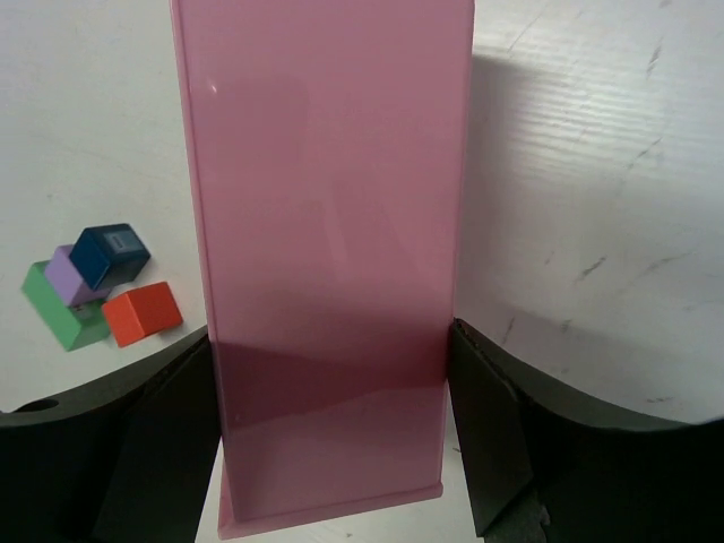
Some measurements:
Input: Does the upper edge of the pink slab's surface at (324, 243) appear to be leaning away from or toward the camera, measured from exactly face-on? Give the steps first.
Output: Normal (right, down, forward): x=0.18, y=0.28, z=-0.94
Result: toward the camera
